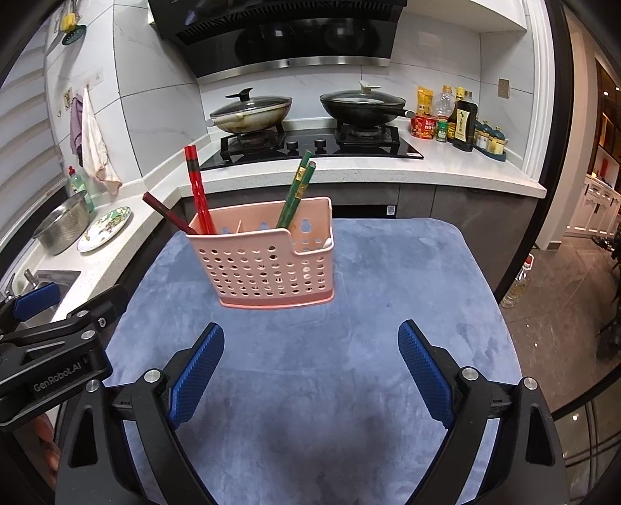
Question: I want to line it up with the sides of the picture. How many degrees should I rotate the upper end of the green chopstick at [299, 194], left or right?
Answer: turn it left by 24°

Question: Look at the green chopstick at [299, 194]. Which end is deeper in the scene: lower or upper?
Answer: lower

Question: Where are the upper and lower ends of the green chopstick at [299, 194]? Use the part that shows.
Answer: [313, 161] and [285, 227]

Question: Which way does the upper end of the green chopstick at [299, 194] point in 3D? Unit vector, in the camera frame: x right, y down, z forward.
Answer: (0.38, -0.70, -0.61)

